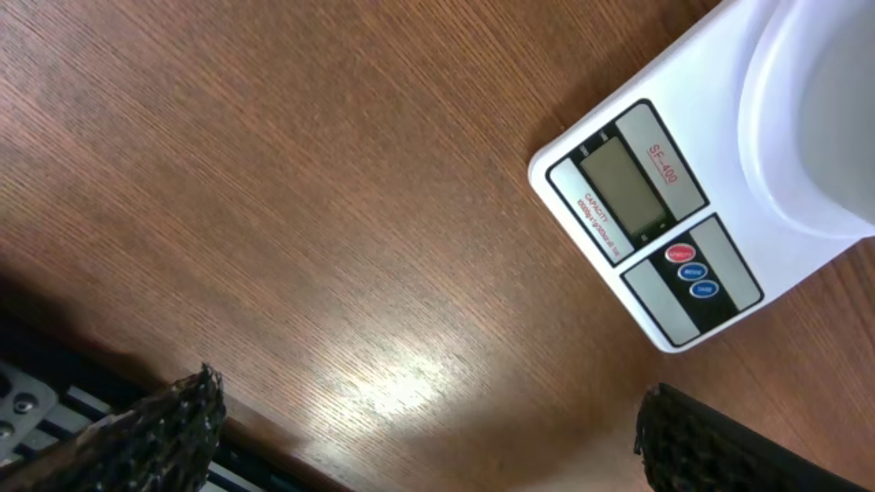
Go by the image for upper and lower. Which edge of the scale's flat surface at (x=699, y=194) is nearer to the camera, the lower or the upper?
the upper edge
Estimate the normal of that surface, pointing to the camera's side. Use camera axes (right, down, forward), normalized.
x=0.04, y=0.43, z=-0.90
